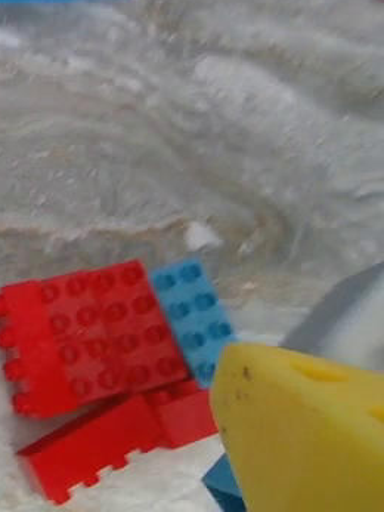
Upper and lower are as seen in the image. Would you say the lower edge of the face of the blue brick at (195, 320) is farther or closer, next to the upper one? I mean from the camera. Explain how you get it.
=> Normal (right, down, forward): [0.46, -0.28, -0.84]
Result: closer
